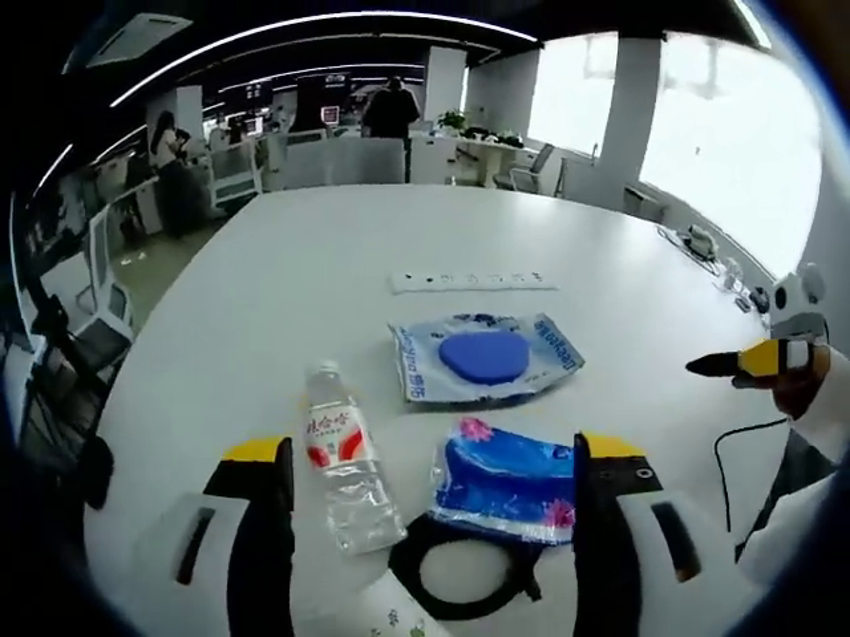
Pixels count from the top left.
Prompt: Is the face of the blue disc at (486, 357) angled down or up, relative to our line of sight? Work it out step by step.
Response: Normal (right, down, forward): (0.11, -0.75, -0.65)
Result: up

